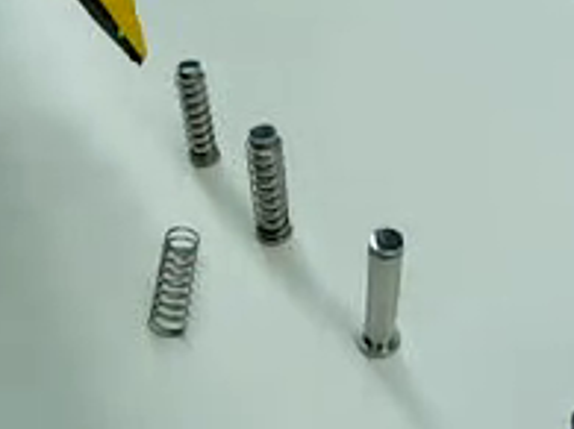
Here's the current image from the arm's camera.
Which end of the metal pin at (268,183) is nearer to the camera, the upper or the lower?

upper

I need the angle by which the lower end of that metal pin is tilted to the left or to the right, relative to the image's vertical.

right by 6°

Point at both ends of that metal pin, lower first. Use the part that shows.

(274,243) and (262,124)

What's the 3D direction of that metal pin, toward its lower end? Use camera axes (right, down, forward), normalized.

[0.05, 0.73, 0.68]

